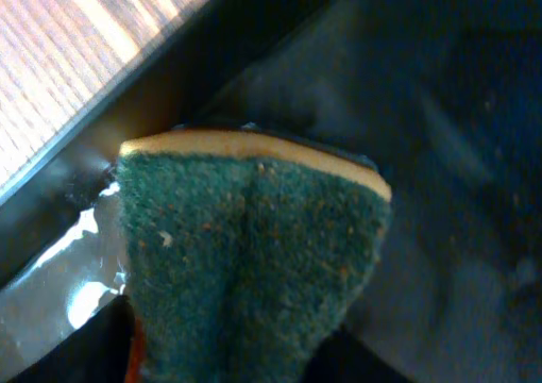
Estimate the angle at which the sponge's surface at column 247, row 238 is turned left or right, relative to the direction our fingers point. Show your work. Normal (right, down, forward): [0.01, 0.19, -0.98]
Fingers: [-0.14, -0.44, 0.89]
Result: Left by 9 degrees.
